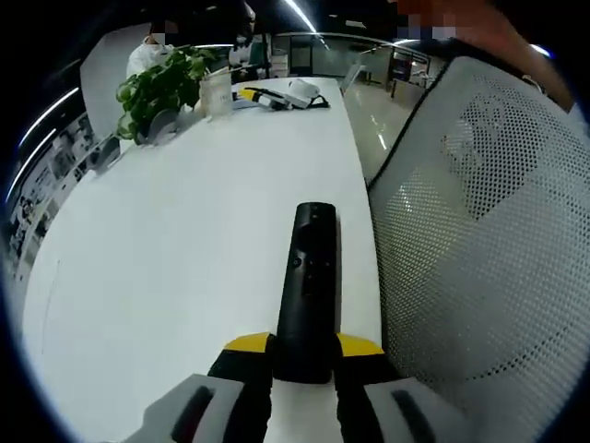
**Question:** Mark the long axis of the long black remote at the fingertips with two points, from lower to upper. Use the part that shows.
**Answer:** <303, 383> and <315, 202>

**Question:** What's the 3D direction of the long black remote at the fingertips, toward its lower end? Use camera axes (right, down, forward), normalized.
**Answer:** x=-0.11, y=0.72, z=-0.69

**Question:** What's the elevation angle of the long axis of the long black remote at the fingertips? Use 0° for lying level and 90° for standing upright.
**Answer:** 3°

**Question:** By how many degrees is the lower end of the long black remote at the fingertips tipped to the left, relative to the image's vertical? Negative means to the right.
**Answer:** 4

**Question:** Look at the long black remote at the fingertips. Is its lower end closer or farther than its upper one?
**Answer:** closer

